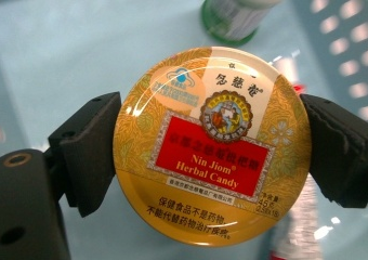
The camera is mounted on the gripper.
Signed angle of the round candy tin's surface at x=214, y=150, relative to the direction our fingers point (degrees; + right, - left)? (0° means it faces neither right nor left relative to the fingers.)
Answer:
3
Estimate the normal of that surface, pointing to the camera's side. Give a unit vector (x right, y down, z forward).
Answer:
[0.01, 0.02, -1.00]
